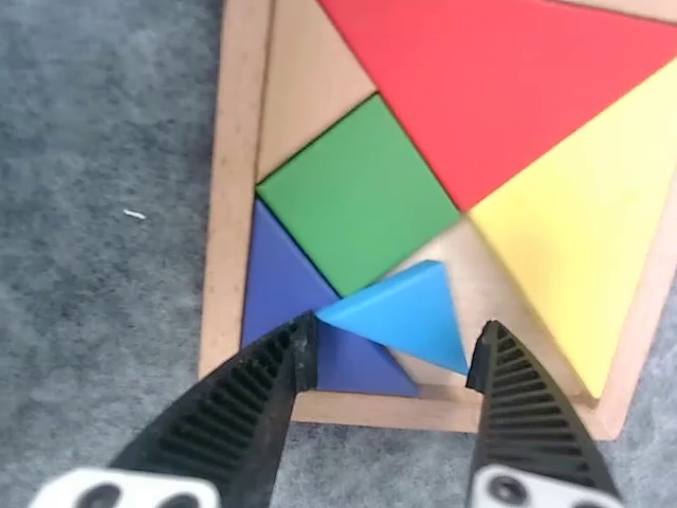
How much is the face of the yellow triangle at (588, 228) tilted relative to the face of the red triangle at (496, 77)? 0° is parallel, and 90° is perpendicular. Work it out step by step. Normal (right, down, forward): x=0.07, y=0.23, z=-0.97
Other normal: x=0.08, y=0.23, z=-0.97
Result: 0 degrees.
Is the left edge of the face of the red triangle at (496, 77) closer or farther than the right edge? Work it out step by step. Normal (right, down, forward): x=0.08, y=0.23, z=-0.97
Result: Closer.
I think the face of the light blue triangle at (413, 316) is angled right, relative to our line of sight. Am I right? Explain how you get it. Normal (right, down, forward): x=0.15, y=0.24, z=-0.96
Result: Yes.
